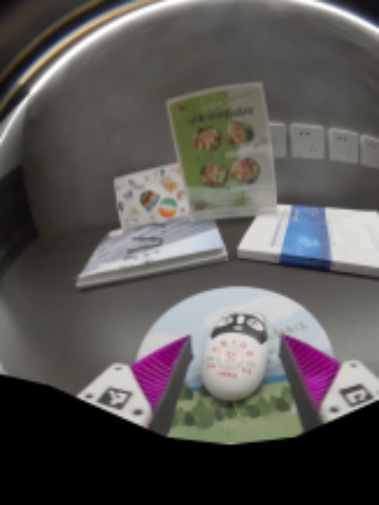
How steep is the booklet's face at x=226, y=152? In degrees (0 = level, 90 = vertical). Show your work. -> Normal (right, down, forward): [-0.28, 0.54, -0.79]
Up: [-0.20, -0.85, -0.49]
Result: 89°
